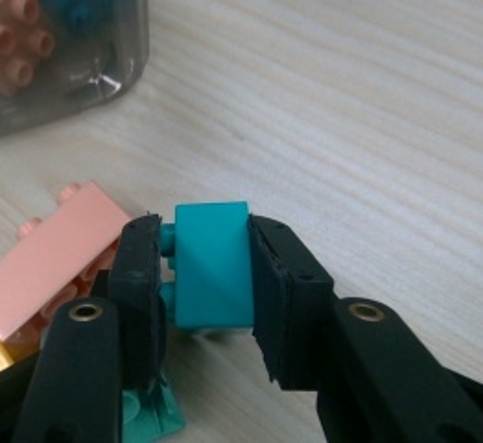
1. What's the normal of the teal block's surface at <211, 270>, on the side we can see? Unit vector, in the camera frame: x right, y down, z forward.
[0.10, -0.47, -0.88]
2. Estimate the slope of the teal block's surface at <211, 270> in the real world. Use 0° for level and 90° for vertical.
9 degrees.
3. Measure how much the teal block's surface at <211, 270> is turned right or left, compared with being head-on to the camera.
Right by 2 degrees.
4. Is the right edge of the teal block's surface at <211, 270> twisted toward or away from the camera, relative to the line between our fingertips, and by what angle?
Toward the camera by 4 degrees.
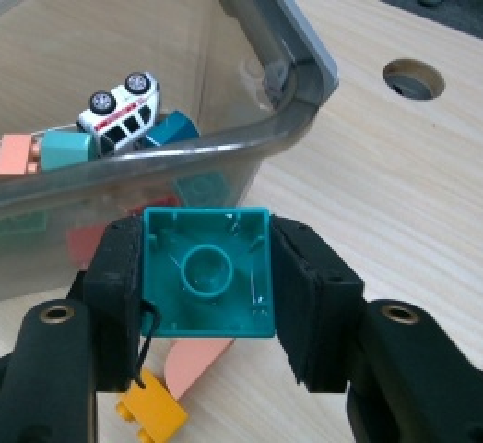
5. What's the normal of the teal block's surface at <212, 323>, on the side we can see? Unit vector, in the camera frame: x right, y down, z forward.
[0.13, -0.32, -0.94]
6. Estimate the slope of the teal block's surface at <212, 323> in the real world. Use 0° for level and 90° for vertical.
10 degrees.
